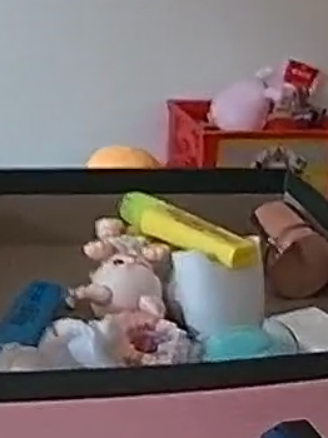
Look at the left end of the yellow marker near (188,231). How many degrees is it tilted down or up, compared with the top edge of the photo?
up by 23°
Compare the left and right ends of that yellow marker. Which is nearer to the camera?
right
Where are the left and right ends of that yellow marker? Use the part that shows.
(120,203) and (256,260)
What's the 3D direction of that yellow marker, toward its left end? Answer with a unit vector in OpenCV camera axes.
(-0.65, -0.26, 0.71)
